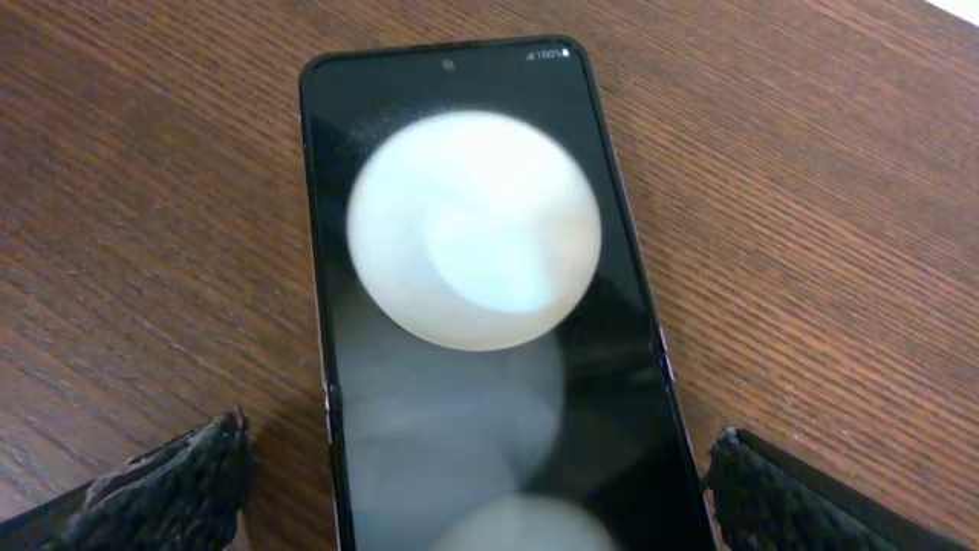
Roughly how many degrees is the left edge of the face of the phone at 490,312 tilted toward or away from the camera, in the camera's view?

toward by 6 degrees

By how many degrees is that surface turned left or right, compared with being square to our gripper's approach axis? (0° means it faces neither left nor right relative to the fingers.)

right by 7 degrees

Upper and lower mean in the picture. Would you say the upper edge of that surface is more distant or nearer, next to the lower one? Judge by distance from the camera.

more distant

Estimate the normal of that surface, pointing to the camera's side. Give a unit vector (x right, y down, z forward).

[0.10, -0.27, -0.96]

